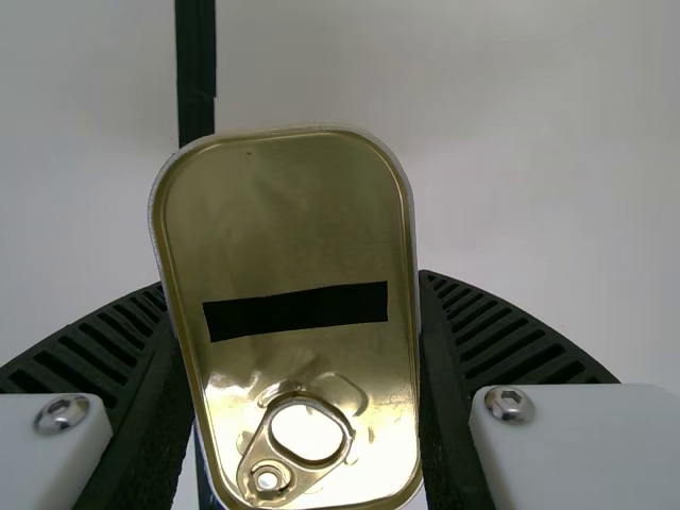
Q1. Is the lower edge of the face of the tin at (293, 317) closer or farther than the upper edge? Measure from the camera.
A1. farther

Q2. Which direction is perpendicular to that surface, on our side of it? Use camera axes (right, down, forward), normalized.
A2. x=0.05, y=0.14, z=-0.99

